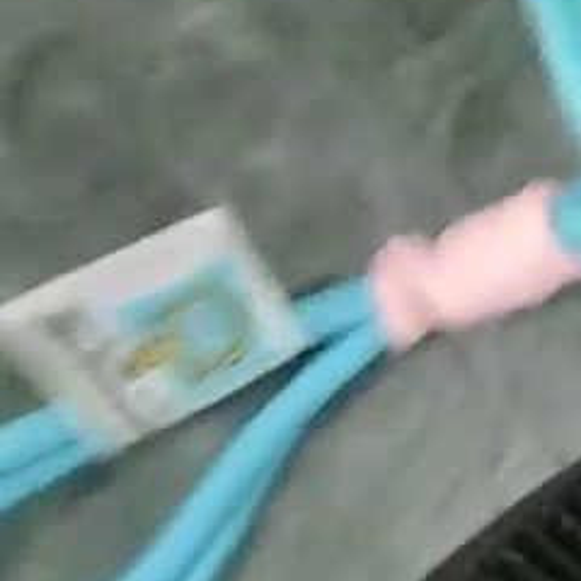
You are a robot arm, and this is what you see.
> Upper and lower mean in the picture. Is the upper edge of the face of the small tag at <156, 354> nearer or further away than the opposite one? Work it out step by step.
Normal (right, down, forward): [-0.06, 0.23, -0.97]
Result: nearer
